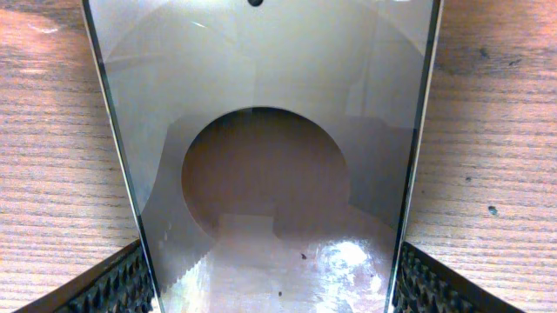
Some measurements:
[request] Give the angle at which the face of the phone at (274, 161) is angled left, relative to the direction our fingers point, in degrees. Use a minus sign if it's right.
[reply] 1
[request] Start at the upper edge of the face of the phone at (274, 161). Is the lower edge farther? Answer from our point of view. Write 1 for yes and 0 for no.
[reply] 1
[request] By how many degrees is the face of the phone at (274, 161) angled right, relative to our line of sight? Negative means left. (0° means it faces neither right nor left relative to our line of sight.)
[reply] -3
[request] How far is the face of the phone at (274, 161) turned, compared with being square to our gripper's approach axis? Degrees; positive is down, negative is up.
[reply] -4
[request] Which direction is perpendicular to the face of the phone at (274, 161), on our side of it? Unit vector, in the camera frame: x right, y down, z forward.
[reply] (-0.04, 0.37, -0.93)
